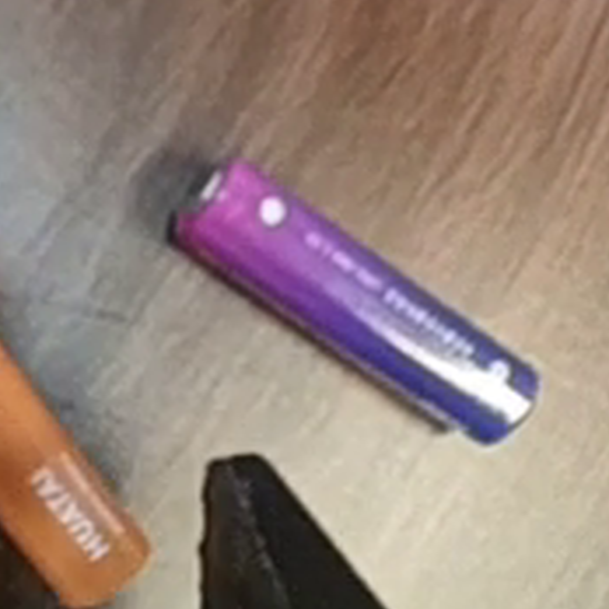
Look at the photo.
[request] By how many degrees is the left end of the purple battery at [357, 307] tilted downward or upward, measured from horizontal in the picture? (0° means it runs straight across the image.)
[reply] 36° upward
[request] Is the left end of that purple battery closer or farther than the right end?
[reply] closer
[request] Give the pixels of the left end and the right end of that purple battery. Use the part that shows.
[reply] [196, 189] and [520, 424]
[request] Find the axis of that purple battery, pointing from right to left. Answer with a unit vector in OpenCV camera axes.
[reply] x=-0.76, y=-0.56, z=-0.33
